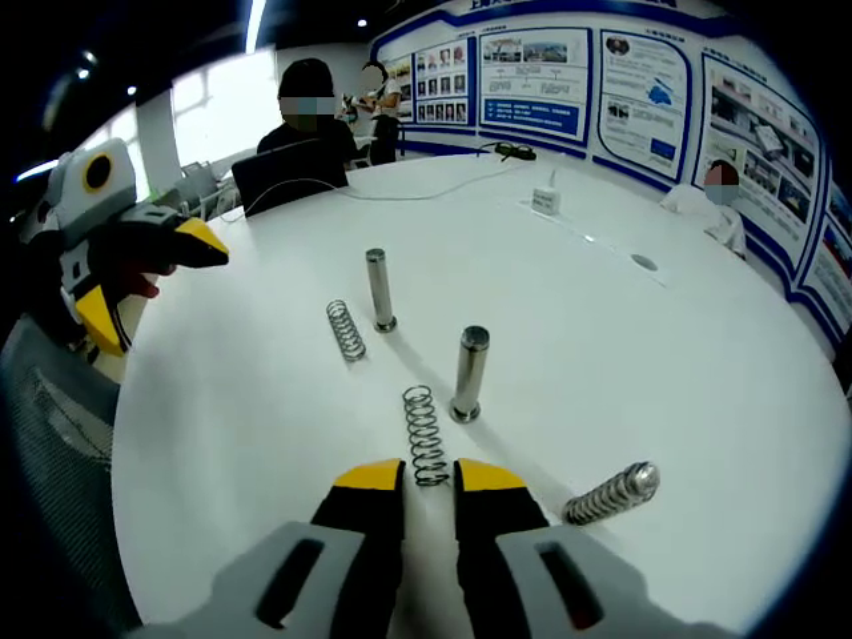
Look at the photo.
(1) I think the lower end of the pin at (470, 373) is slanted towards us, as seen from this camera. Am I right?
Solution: nope
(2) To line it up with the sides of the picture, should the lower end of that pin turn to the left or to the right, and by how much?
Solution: turn it right by 9 deg
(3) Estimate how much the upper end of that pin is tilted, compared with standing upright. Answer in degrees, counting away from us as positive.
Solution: 0
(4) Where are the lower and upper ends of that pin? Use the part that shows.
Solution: (462, 421) and (477, 325)
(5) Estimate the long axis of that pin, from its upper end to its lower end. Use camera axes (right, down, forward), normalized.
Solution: x=0.02, y=0.75, z=0.67
